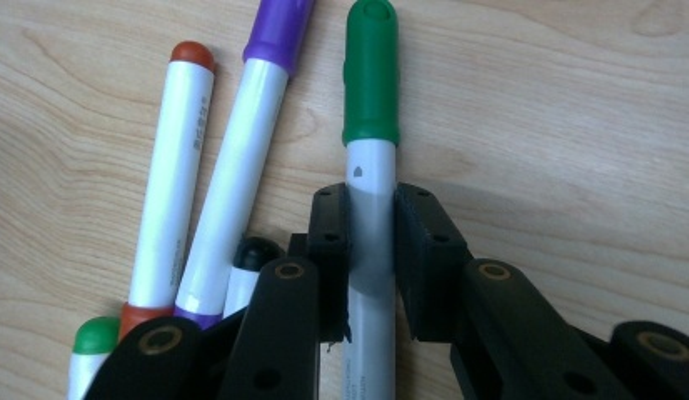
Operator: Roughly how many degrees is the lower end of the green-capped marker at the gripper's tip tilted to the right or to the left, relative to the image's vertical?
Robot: 4 deg left
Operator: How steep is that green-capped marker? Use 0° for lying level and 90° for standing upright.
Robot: 0 deg
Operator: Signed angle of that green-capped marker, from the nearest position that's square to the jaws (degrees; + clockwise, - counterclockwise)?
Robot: 5
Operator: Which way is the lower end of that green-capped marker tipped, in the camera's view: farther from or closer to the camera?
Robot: Closer
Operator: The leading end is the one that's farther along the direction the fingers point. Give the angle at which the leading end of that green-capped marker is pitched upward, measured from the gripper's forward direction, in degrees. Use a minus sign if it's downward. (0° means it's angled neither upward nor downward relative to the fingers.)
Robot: 67
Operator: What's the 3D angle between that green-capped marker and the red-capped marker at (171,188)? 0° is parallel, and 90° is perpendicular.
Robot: 1 deg
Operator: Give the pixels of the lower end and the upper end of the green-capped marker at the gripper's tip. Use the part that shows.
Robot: (366,145) and (377,0)
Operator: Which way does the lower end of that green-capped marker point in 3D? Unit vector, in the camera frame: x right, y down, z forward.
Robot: [-0.08, 0.99, -0.09]
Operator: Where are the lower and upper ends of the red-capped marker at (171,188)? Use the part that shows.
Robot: (149,339) and (193,41)
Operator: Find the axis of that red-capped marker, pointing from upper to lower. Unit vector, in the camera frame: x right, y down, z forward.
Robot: [-0.10, 0.99, -0.10]
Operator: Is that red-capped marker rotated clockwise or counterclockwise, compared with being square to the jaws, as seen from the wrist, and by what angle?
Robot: 6 deg CW
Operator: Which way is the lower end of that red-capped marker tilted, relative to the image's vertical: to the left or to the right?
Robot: Left
